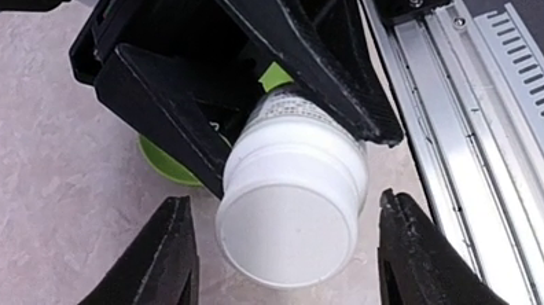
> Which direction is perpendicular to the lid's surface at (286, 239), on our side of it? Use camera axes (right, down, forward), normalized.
(-0.18, 0.41, -0.89)
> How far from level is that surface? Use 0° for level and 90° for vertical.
50°
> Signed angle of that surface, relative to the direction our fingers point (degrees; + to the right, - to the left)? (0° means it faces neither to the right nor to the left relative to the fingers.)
-10
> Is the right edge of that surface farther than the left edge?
nope
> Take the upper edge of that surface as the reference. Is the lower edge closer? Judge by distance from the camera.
nope
